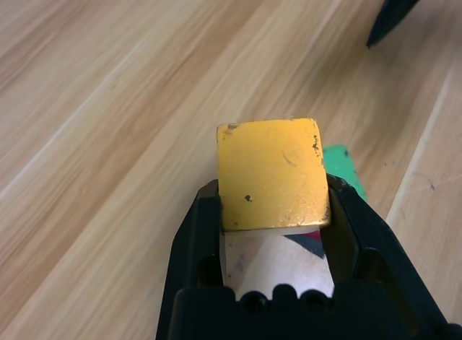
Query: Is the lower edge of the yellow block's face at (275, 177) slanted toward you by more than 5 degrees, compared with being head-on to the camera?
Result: yep
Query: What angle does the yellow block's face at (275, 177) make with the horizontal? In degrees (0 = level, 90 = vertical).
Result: 6 degrees
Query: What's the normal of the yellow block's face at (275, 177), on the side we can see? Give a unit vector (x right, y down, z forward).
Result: (-0.07, -0.26, -0.96)
